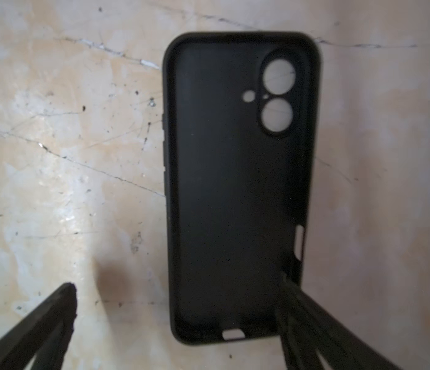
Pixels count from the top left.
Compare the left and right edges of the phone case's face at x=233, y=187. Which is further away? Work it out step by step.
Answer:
Normal (right, down, forward): x=0.29, y=0.17, z=-0.94
Result: the right edge
